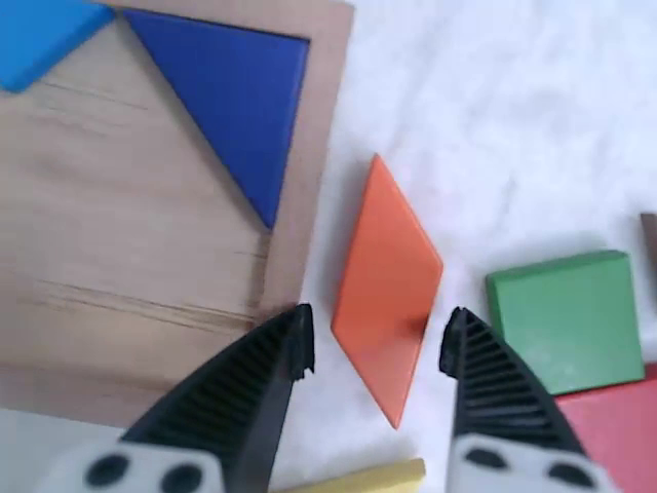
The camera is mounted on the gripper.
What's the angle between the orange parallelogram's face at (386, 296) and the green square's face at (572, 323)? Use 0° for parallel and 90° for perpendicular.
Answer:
4 degrees
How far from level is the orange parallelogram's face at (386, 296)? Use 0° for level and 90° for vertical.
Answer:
1 degree
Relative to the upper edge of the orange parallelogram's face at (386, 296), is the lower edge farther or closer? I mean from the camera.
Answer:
Farther
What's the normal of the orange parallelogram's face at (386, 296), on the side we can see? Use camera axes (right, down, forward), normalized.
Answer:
x=-0.02, y=0.15, z=-0.99
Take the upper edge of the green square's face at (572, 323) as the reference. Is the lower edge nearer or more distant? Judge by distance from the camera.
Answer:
More distant
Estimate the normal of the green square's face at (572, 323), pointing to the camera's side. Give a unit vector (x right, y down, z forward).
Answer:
x=-0.09, y=0.16, z=-0.98
